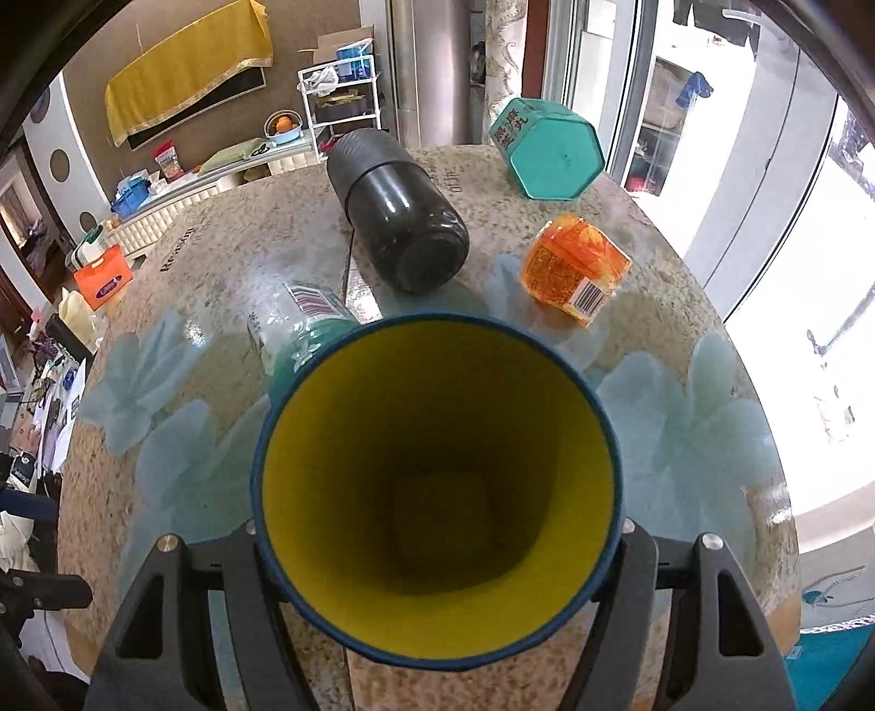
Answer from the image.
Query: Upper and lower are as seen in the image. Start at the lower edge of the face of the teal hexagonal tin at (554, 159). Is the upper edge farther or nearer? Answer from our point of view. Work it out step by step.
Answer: Normal (right, down, forward): x=0.13, y=0.81, z=-0.57
Result: Nearer.
